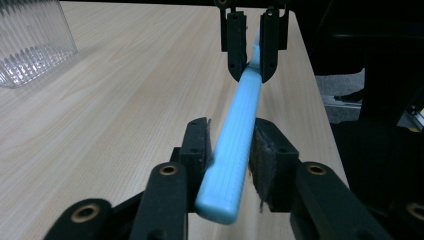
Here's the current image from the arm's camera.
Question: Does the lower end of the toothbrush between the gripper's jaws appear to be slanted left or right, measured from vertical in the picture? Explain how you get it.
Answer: Ends: lower (213,221); upper (263,32)
Result: Left.

